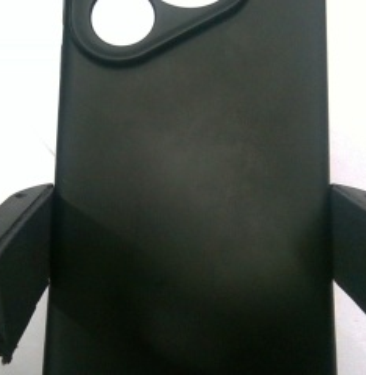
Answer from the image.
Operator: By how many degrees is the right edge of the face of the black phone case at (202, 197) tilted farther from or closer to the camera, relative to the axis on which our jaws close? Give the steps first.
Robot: Normal (right, down, forward): x=0.08, y=-0.10, z=-0.99
Line between the fingertips: x=1.00, y=0.01, z=0.08
Result: 0 degrees
